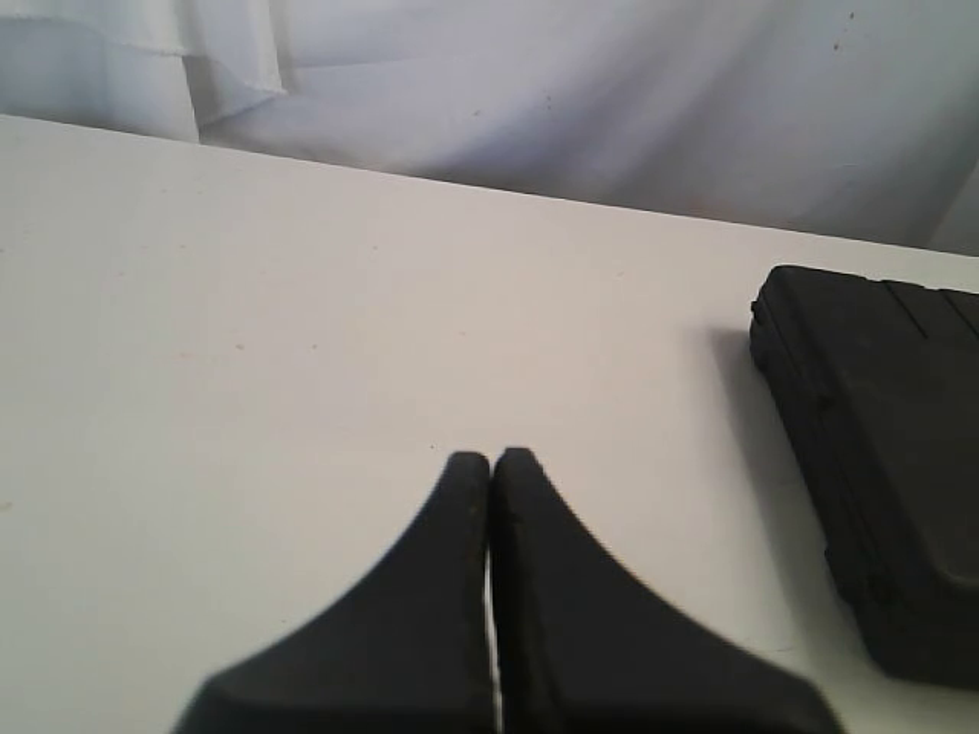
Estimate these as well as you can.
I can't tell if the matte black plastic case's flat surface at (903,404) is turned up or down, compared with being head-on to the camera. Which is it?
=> Up.
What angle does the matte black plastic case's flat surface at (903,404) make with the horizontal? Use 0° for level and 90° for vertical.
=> 1 degree.
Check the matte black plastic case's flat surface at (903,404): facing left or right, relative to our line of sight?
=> Right.
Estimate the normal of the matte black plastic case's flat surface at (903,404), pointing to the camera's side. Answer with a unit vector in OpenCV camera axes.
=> [0.11, -0.80, -0.58]
